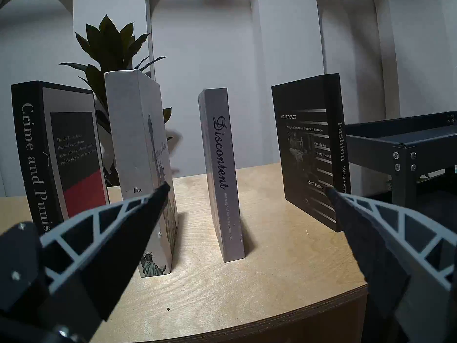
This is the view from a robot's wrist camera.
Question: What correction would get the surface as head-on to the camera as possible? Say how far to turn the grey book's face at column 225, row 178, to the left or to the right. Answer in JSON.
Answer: {"turn": "left", "degrees": 6}

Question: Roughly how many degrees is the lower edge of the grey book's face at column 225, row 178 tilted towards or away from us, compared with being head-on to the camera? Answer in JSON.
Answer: {"direction": "away", "degrees": 16}

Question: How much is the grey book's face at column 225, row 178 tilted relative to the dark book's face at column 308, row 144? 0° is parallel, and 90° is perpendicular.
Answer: 80°

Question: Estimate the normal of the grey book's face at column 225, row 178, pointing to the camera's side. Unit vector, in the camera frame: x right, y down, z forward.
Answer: x=0.11, y=0.25, z=-0.96

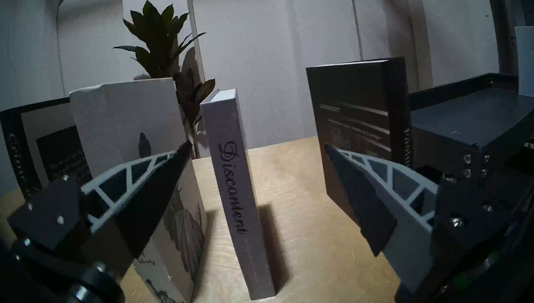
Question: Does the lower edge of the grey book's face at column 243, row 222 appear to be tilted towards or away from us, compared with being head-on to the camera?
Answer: away

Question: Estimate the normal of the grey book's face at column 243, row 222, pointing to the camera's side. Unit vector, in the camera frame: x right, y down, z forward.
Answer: x=0.10, y=0.38, z=-0.92

